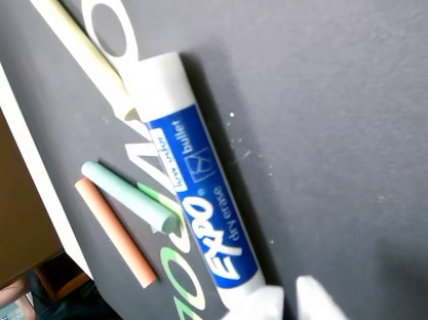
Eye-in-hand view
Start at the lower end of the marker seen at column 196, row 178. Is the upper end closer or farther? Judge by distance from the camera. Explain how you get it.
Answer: Ends: upper column 150, row 58; lower column 242, row 303
Axis, lower to upper (right, down, forward): (-0.33, -0.91, -0.25)
Result: Closer
